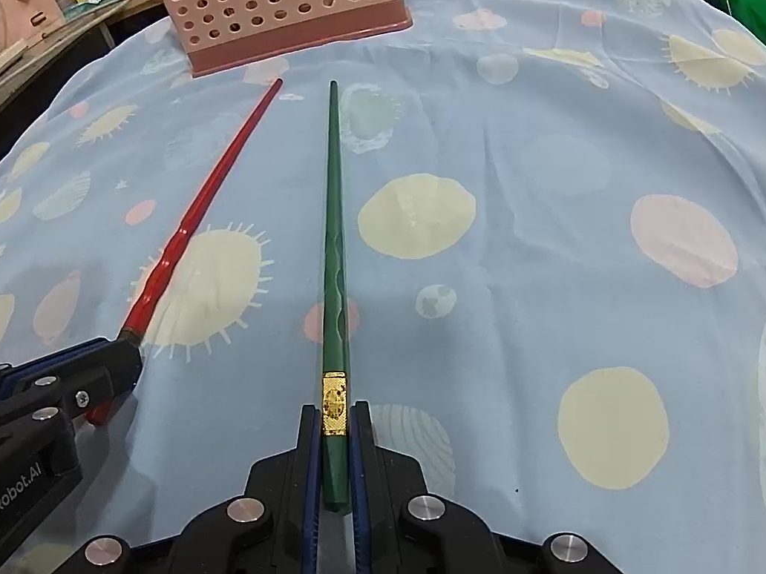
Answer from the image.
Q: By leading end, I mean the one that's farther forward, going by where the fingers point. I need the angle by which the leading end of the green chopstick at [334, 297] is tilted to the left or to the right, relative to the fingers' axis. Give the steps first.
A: Ends: upper [333, 81]; lower [336, 512]
Axis, lower to upper (right, down, forward): (-0.07, -0.74, 0.67)
Fingers: (-0.10, -0.21, 0.97)
Result: To the left by 1°.
